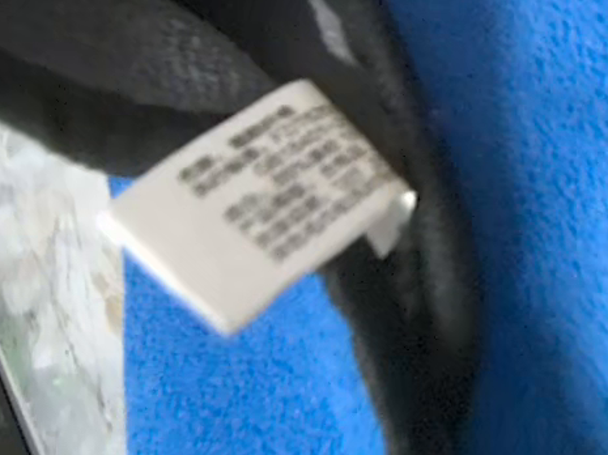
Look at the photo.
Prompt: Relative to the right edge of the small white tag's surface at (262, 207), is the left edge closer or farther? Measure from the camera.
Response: Closer.

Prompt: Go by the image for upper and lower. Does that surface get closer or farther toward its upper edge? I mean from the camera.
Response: Farther.

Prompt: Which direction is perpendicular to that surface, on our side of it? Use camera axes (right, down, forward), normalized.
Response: [0.15, -0.55, -0.82]

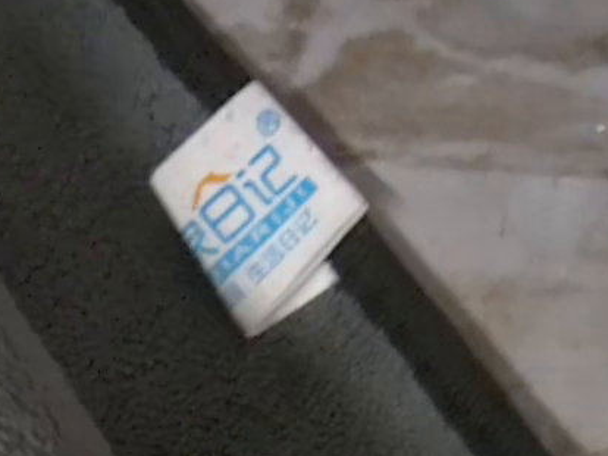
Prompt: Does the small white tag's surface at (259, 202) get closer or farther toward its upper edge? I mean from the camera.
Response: Farther.

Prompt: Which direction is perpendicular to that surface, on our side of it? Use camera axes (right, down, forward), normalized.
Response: [-0.10, -0.30, -0.95]

